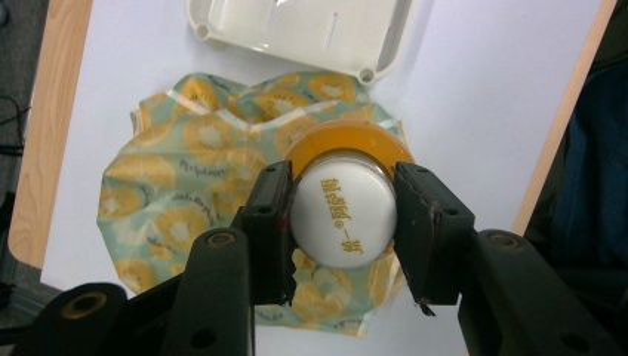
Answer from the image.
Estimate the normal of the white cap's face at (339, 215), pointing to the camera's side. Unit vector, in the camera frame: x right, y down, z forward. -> (-0.07, 0.21, -0.98)
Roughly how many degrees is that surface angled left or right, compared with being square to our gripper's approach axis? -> 4° left
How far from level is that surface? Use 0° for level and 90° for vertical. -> 8°
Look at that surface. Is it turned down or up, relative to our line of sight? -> down
